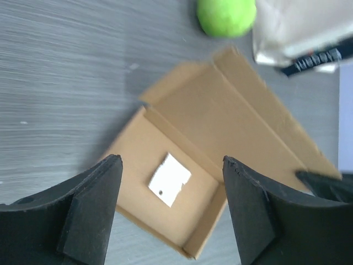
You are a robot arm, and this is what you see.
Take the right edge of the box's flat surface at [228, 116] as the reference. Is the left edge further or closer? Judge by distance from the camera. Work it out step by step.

Normal (right, down, forward): x=-0.41, y=0.78, z=-0.48
Result: further

